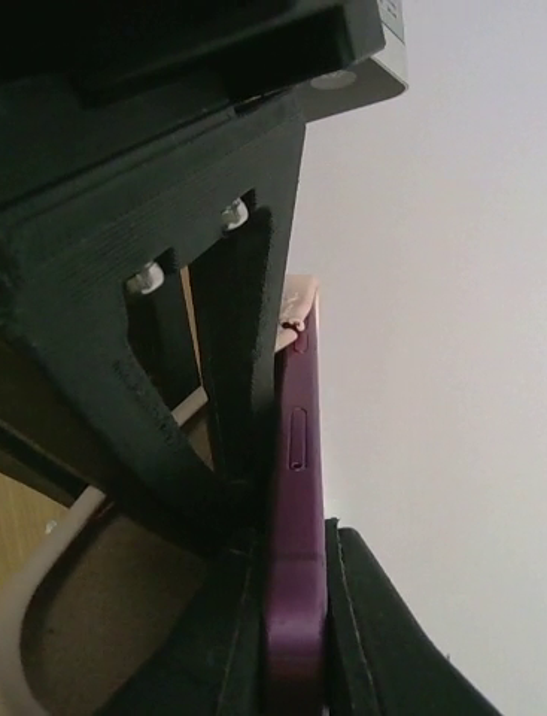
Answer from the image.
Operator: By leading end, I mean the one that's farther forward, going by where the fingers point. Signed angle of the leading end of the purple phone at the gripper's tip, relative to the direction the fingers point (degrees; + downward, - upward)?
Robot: -1
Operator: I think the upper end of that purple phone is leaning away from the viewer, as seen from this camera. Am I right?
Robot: yes
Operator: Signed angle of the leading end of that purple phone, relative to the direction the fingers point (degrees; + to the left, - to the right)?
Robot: -1
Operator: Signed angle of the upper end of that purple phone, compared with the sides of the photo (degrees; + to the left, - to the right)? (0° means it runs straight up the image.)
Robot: -1
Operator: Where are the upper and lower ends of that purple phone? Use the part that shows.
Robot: <299, 309> and <295, 715>
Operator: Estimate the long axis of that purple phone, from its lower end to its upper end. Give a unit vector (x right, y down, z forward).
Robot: [0.04, -0.45, 0.89]
